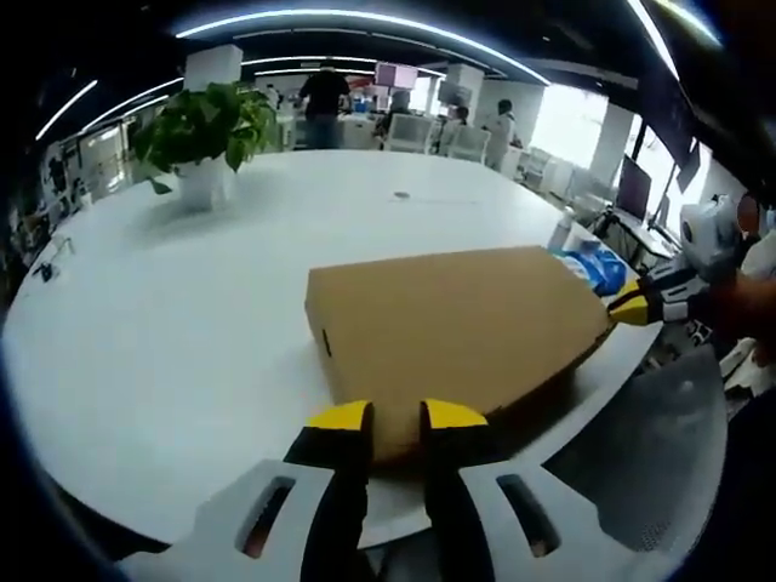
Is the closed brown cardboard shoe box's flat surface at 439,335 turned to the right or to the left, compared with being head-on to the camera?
to the right

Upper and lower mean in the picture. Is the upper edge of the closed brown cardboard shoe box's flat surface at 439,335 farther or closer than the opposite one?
farther

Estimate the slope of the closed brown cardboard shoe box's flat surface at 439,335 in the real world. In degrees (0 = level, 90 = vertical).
1 degree

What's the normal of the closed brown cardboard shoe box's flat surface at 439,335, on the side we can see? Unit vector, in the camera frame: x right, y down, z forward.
[0.12, -0.75, -0.65]

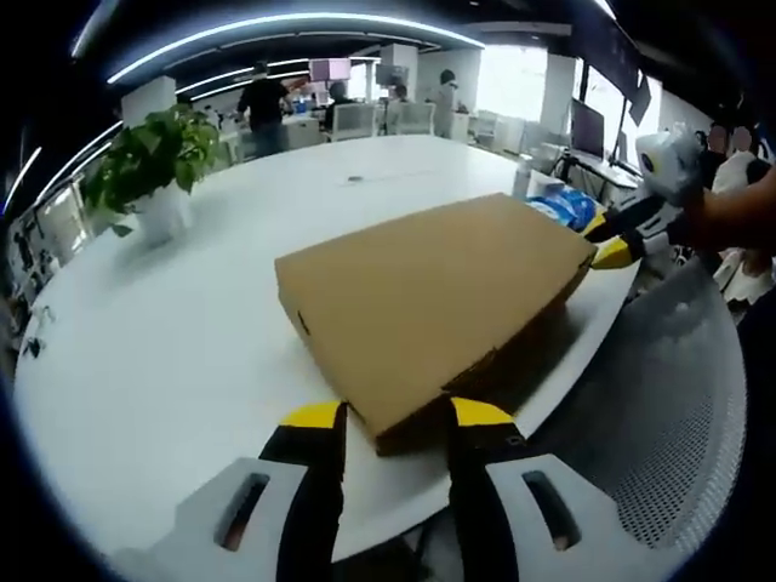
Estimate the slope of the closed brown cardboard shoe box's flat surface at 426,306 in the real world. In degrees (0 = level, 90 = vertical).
1 degree

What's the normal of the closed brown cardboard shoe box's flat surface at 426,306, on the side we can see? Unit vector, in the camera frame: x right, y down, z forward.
[0.01, -0.72, -0.70]

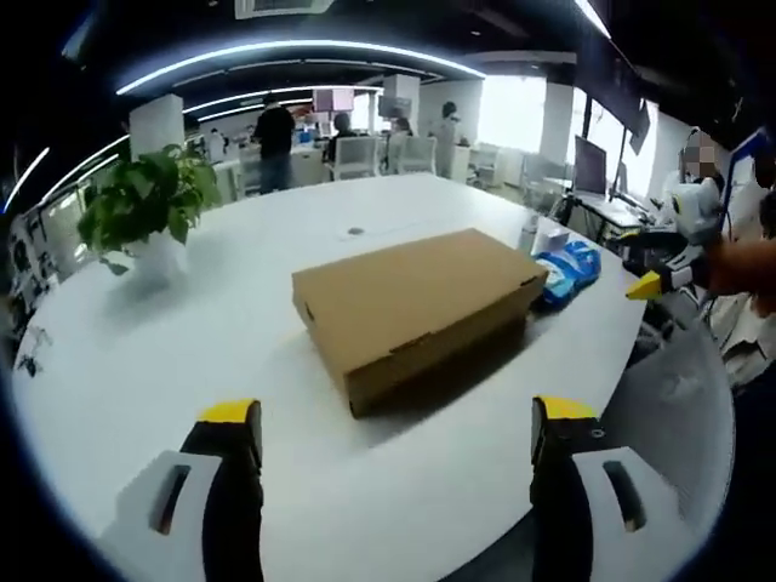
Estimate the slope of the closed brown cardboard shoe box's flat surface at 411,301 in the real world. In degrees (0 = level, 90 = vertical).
2 degrees

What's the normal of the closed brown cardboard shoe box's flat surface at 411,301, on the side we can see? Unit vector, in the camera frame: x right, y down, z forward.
[0.01, -0.79, -0.61]

